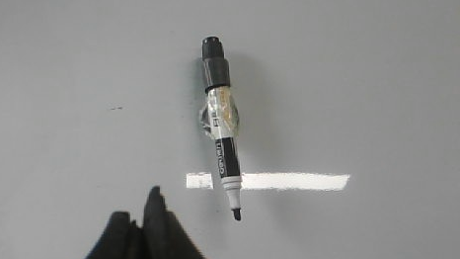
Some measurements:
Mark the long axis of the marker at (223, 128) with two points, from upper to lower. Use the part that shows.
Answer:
(211, 36) and (235, 220)
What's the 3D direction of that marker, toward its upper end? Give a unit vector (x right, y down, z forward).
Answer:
(-0.13, -0.97, 0.21)
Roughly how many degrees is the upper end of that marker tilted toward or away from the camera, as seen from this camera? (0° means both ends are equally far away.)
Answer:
Away by 13°
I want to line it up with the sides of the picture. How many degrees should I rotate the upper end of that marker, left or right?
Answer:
Turn it right by 7°
